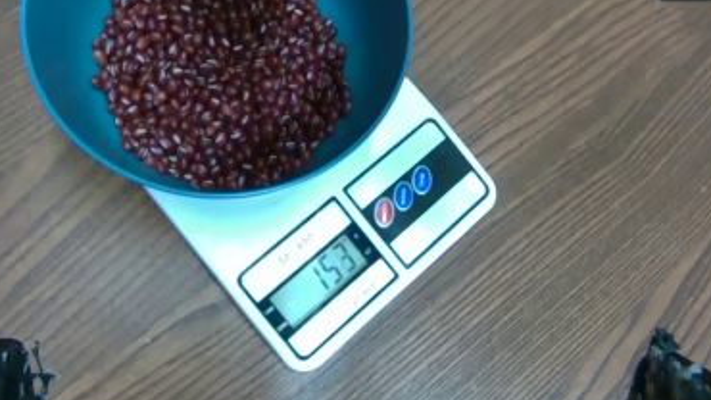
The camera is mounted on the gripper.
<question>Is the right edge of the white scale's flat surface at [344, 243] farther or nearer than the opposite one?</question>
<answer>Farther.</answer>
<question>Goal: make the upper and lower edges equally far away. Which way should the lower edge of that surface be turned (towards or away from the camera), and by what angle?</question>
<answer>Turn it away from the camera by 3°.</answer>
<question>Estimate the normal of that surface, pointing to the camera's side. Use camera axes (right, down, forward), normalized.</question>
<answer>x=0.23, y=-0.12, z=-0.97</answer>
